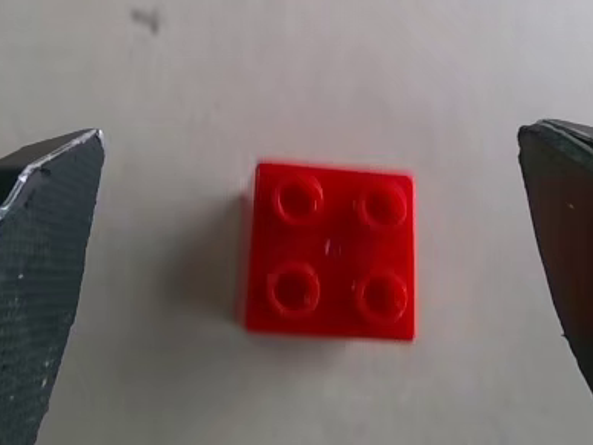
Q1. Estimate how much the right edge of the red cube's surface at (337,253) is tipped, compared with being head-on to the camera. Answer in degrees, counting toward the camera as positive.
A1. -12

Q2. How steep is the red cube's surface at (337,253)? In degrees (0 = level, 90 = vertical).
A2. 4 degrees

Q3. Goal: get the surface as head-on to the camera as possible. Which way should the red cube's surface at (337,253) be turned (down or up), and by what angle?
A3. turn it down by 1 degree

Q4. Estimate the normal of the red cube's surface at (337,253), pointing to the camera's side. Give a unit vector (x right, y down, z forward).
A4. x=0.15, y=-0.07, z=-0.99

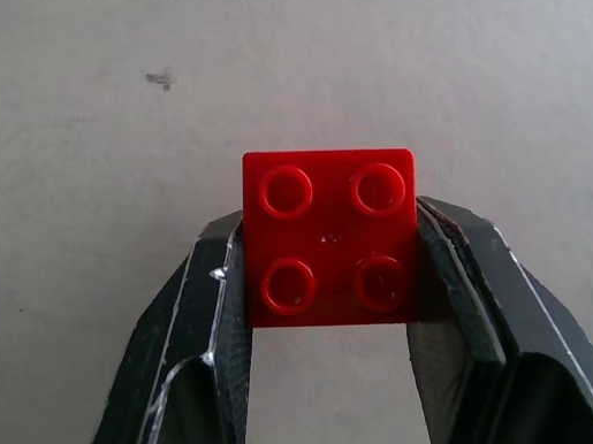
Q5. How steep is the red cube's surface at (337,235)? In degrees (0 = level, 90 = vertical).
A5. 16 degrees

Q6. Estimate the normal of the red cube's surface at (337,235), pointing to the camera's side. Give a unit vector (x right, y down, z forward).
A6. x=0.00, y=0.08, z=-1.00

